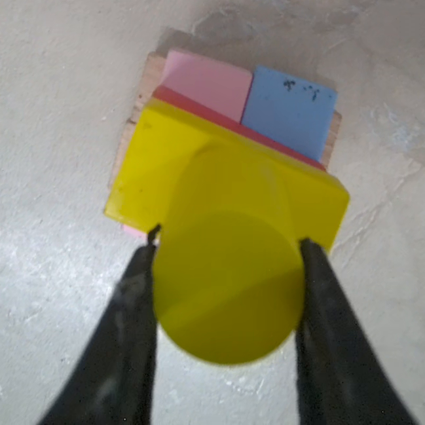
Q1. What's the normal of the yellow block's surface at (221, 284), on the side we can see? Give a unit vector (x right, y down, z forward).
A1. x=-0.03, y=0.37, z=-0.93

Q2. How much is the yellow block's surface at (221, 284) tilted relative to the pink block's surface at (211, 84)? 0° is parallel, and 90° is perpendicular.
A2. 4°

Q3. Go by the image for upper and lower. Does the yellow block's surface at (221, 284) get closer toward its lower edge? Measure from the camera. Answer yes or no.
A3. No

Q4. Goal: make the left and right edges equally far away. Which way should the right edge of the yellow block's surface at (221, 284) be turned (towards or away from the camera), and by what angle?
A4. Turn it away from the camera by 1°

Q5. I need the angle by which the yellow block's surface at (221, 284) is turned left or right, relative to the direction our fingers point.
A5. Left by 1°

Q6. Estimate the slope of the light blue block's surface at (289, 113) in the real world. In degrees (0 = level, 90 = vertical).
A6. 1°

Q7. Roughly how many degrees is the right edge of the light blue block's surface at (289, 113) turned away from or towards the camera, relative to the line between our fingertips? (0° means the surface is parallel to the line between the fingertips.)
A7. 0°

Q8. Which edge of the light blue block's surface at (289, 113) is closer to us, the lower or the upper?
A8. The upper edge

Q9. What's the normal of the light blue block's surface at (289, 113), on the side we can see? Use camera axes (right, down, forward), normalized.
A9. x=-0.02, y=0.35, z=-0.94

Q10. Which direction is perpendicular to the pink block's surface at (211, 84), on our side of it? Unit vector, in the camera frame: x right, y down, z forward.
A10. x=0.01, y=0.31, z=-0.95

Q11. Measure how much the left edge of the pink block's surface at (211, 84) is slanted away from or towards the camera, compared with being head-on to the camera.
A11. 0°

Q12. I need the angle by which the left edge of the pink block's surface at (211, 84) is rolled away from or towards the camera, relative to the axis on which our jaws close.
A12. Towards the camera by 1°

